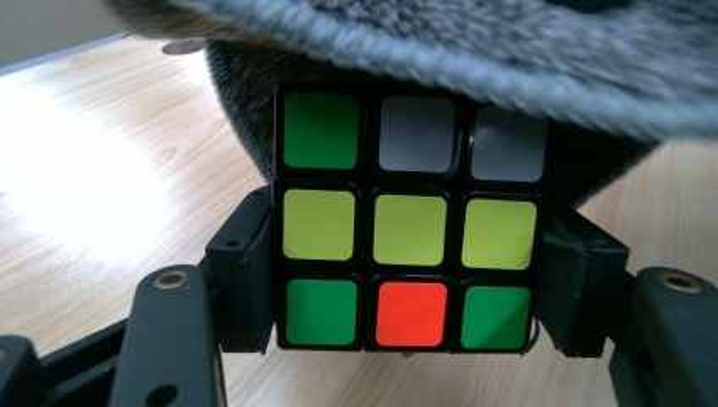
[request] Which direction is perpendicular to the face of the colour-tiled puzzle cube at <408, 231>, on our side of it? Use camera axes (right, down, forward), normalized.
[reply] (-0.03, 0.14, -0.99)
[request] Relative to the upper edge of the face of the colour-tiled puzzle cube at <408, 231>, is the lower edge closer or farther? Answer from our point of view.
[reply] Farther.
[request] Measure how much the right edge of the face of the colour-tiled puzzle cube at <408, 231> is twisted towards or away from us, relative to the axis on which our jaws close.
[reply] Towards by 2°.
